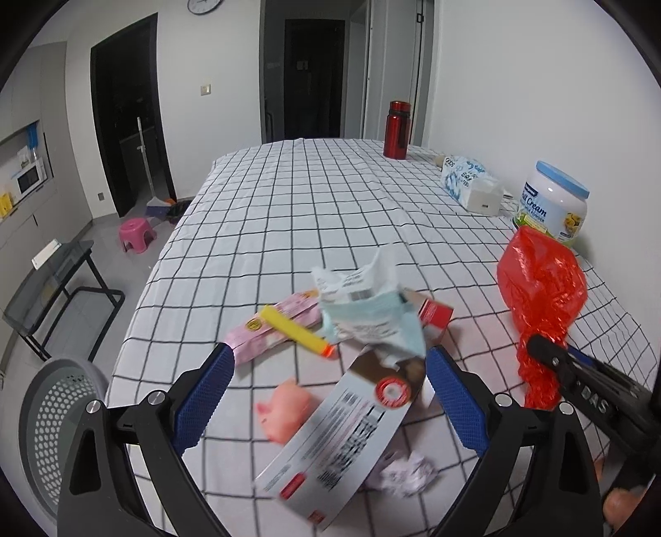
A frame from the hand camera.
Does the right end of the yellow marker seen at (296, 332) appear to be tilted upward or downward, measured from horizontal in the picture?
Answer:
down
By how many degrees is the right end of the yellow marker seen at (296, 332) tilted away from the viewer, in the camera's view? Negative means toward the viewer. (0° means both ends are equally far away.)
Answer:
0
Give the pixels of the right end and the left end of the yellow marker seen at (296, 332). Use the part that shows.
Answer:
(332, 354) and (261, 310)
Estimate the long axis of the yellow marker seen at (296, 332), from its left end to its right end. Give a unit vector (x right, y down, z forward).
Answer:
[0.85, 0.53, -0.02]
